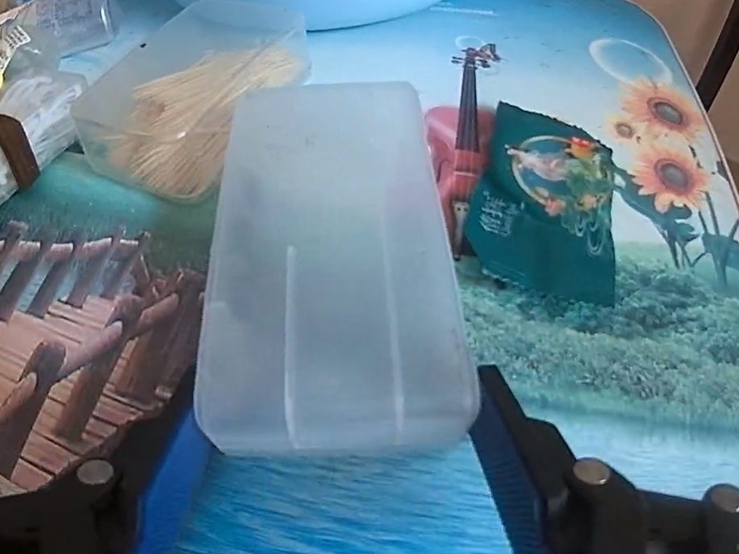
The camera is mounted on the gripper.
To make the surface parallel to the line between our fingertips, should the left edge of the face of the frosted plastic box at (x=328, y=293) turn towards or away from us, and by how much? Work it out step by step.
Normal (right, down, forward): [0.03, -0.50, -0.87]
Line between the fingertips: [1.00, 0.00, 0.06]
Result: turn it towards us by 1 degree
